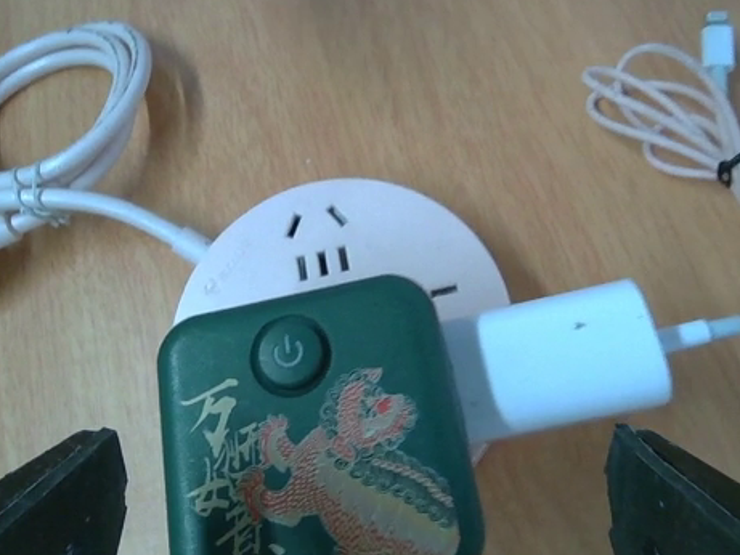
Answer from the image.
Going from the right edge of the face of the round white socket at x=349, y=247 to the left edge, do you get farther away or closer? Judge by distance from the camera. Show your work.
Normal (right, down, forward): [-0.16, -0.31, -0.94]
Result: Farther away

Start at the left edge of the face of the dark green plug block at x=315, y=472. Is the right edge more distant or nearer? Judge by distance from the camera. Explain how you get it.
Normal (right, down, forward): [-0.11, -0.29, -0.95]
Result: Nearer

